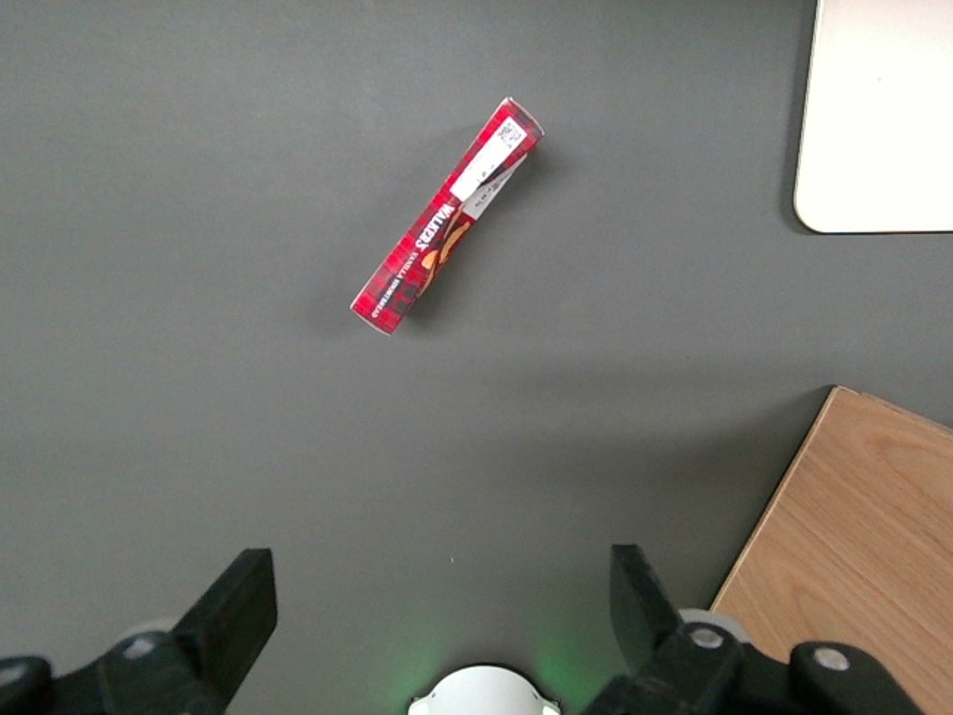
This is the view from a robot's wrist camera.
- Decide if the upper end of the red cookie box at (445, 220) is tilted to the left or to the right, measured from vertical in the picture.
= Right
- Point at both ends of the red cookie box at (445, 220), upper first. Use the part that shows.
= (527, 111) and (368, 323)
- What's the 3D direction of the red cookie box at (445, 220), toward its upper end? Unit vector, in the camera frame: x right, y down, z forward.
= x=0.62, y=-0.75, z=-0.24
